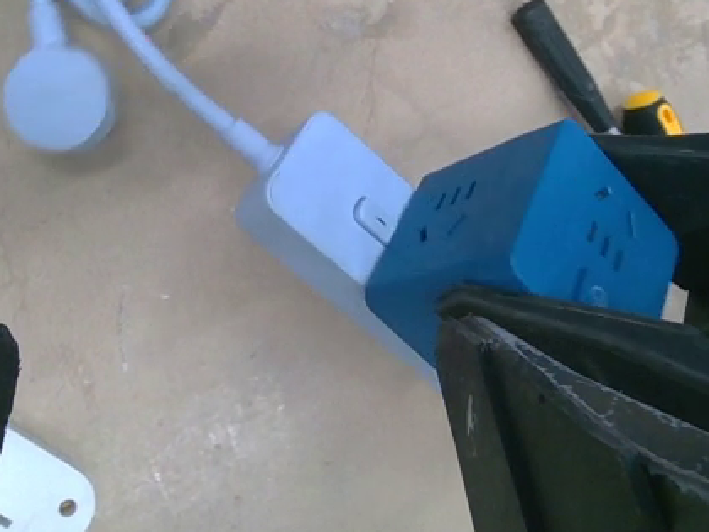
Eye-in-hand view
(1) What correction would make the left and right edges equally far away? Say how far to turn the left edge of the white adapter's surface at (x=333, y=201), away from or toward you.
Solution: Turn it 27° away from me
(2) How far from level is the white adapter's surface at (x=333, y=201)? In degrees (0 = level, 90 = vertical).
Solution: 11°
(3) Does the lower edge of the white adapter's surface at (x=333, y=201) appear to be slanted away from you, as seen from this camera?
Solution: Nope
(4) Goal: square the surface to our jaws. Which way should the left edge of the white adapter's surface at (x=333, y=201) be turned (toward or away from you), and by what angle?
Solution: Turn it 21° away from me
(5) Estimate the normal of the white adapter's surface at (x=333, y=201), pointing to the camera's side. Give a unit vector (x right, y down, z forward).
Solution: [0.47, -0.17, -0.87]
